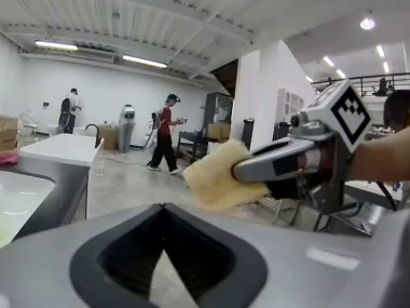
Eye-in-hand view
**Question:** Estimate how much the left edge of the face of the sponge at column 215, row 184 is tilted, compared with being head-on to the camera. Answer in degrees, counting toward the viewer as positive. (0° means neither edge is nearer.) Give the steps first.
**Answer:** Normal (right, down, forward): [0.03, -0.06, -1.00]
Result: 5

